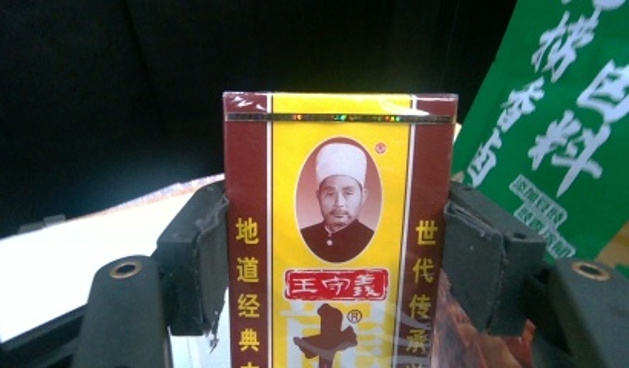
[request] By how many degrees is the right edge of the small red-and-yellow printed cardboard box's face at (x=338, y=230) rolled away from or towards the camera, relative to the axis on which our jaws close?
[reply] 1 degree towards the camera
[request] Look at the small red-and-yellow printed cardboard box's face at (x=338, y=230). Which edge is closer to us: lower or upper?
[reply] the upper edge
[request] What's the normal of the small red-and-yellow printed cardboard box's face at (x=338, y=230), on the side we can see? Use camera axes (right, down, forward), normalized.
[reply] (0.03, 0.17, -0.98)
